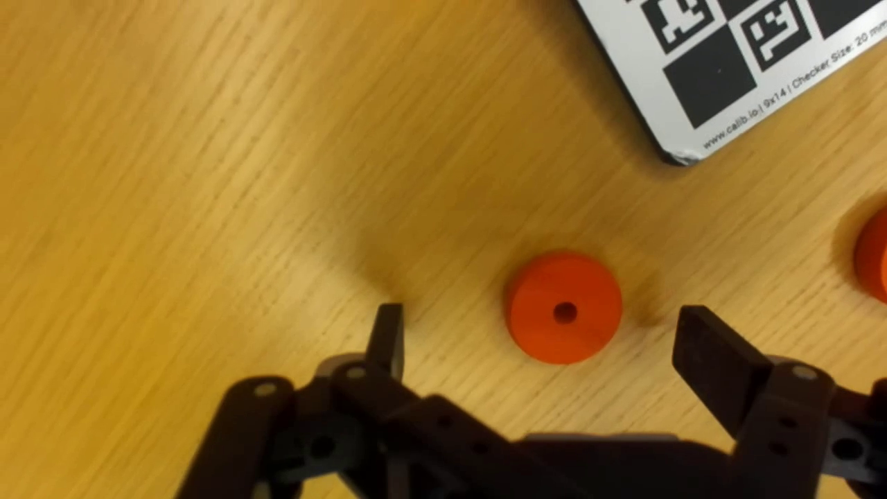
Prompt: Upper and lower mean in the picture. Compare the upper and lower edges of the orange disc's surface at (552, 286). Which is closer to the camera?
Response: upper

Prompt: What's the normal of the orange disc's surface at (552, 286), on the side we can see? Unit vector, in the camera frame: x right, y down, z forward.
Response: [-0.02, 0.27, -0.96]

